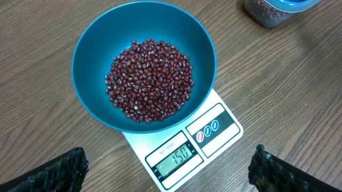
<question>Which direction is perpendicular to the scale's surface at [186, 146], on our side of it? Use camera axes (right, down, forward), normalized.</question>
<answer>[0.07, -0.18, -0.98]</answer>
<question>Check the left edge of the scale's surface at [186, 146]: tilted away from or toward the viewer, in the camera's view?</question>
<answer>toward</answer>
